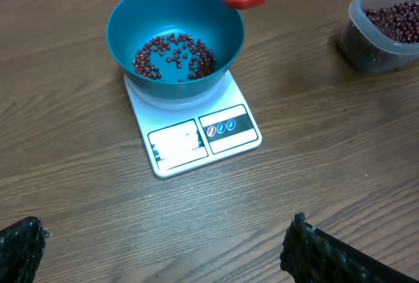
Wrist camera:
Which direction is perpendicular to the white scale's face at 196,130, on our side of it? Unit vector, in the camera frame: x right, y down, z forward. (0.17, -0.30, -0.94)
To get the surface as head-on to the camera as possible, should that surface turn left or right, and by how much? Turn it left by 7°.
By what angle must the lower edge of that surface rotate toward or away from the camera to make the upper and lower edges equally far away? Turn it away from the camera by 20°.
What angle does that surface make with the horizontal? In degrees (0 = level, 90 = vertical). 6°.
